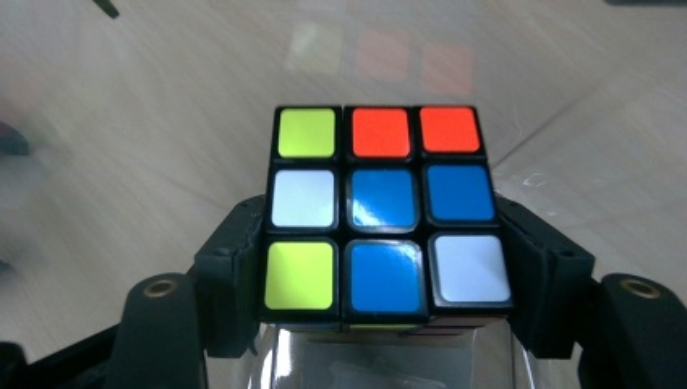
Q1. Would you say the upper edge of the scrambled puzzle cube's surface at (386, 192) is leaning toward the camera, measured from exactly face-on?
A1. No.

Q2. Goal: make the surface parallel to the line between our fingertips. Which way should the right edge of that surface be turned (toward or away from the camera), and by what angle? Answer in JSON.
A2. {"turn": "away", "degrees": 2}

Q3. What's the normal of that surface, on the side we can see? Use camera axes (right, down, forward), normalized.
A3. [-0.02, -0.40, -0.92]

